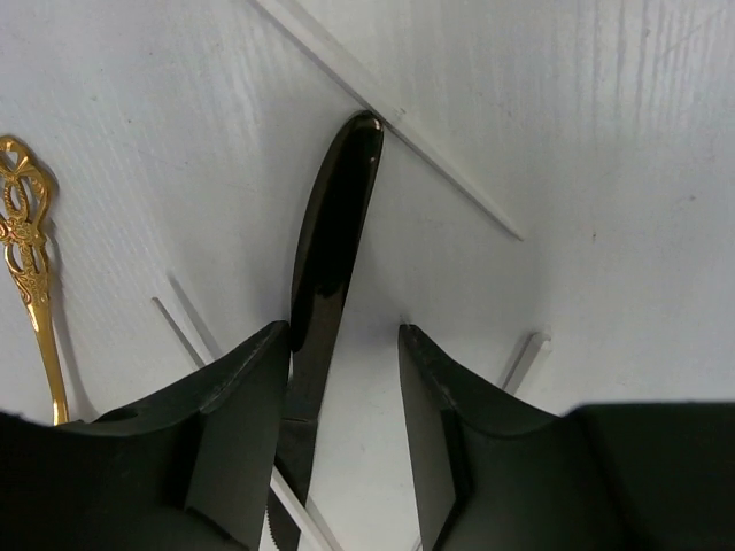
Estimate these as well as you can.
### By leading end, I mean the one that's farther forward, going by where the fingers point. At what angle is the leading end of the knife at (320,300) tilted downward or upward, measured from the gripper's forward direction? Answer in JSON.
{"direction": "up", "degrees": 72}

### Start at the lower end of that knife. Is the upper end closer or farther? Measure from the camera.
closer

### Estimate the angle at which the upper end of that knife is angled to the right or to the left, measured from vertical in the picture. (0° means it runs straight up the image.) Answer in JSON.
{"direction": "right", "degrees": 10}

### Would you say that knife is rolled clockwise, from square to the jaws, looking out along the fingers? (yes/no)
yes

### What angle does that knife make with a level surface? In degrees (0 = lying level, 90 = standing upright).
0 deg

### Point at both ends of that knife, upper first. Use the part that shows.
(353,108) and (287,501)

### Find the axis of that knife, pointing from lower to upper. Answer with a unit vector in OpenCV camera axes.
[0.19, -0.84, -0.51]

